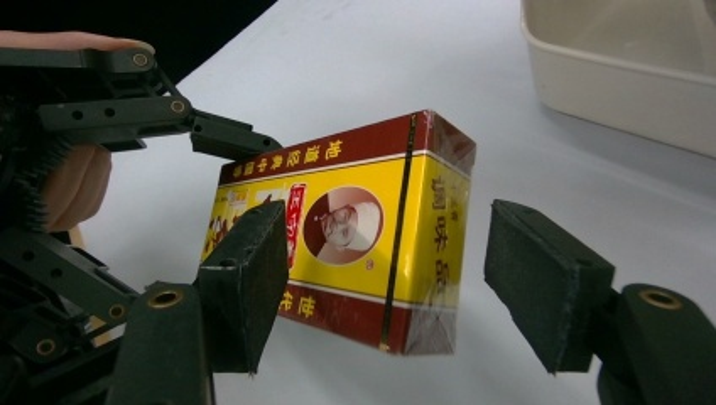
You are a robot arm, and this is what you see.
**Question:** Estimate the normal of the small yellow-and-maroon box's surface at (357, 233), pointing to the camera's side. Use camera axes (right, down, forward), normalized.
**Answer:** (-0.70, -0.24, -0.67)

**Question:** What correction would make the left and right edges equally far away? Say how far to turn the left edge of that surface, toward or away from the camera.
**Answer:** turn it toward the camera by 46 degrees

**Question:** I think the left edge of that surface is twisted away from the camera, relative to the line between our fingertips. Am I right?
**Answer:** yes

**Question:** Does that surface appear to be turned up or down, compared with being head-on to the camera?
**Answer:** up

